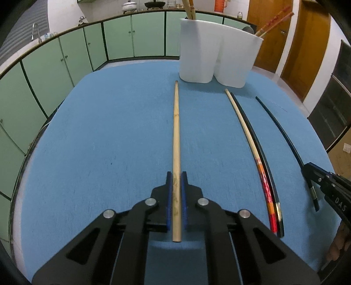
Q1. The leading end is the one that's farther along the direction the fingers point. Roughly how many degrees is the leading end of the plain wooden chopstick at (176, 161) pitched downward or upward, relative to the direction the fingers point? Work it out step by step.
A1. Ends: upper (176, 81); lower (176, 241)
Axis, lower to upper (right, down, forward): (0.00, -0.79, 0.61)
Fingers: (0.00, -0.25, 0.97)
Result: up by 38 degrees

